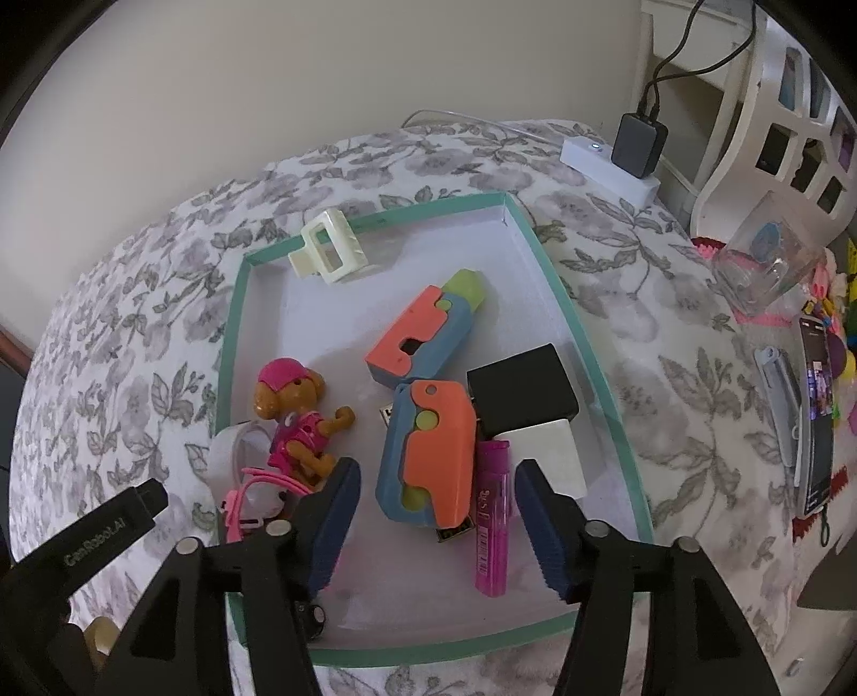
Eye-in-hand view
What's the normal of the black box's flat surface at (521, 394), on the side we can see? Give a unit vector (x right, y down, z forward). x=-0.20, y=-0.48, z=-0.85
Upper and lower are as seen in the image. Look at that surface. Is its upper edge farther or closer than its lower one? farther
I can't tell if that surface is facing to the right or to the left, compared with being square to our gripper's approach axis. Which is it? left
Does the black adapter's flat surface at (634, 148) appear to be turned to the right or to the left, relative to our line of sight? left
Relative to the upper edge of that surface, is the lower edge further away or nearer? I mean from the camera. further away
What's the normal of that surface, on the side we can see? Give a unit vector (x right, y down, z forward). x=-0.71, y=0.64, z=-0.28
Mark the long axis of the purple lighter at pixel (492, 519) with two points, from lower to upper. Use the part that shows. (490, 597) and (492, 440)
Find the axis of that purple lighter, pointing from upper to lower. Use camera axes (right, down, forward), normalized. x=0.02, y=0.97, z=-0.23
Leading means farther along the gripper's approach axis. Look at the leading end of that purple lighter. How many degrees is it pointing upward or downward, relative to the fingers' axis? 67° up
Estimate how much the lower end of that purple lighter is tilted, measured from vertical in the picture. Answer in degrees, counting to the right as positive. -1
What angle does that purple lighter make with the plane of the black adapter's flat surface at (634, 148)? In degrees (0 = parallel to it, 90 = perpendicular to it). 43°
